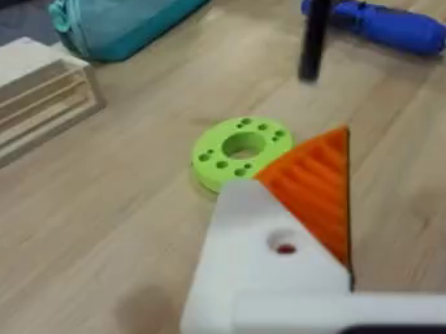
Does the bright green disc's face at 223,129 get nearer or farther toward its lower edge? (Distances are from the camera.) Nearer.
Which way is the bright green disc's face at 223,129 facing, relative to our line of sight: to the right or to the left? To the left.
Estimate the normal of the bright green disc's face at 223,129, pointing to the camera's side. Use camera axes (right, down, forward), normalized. (-0.18, -0.74, -0.65)
